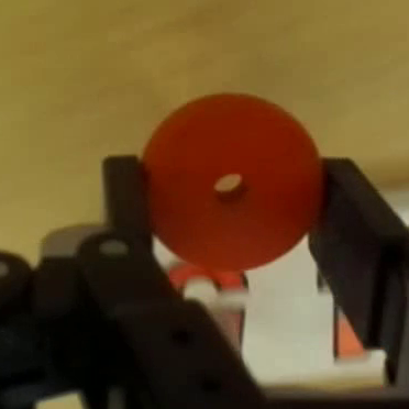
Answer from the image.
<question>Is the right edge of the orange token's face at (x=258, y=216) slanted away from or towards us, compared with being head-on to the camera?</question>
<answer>away from us</answer>
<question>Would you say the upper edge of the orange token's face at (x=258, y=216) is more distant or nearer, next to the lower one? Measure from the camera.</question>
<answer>nearer</answer>
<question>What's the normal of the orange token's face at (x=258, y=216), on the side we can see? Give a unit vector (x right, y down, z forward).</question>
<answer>[0.17, 0.32, -0.93]</answer>
